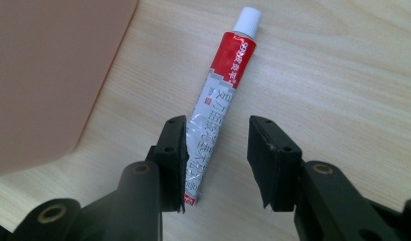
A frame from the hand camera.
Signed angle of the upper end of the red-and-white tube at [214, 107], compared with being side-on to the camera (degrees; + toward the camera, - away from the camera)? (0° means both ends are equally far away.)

6

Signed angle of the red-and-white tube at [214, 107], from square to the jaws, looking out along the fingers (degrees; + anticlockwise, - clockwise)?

-18

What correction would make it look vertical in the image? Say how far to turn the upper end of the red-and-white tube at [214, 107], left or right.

Turn it left by 20 deg

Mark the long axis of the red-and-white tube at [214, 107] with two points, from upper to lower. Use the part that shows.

[249, 7] and [181, 200]

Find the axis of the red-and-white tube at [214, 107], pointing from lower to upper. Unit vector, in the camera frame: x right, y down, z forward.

x=0.33, y=-0.93, z=-0.16

